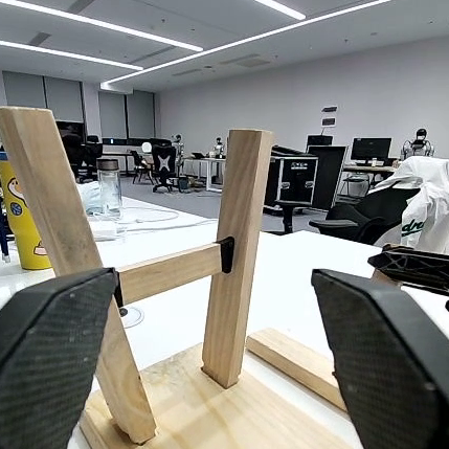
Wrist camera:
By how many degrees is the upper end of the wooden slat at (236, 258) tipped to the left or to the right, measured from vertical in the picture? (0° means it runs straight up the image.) 9° right
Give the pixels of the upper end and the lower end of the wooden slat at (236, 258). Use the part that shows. (256, 130) and (217, 386)
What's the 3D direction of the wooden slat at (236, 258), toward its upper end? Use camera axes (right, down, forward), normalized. [0.14, -0.99, -0.03]
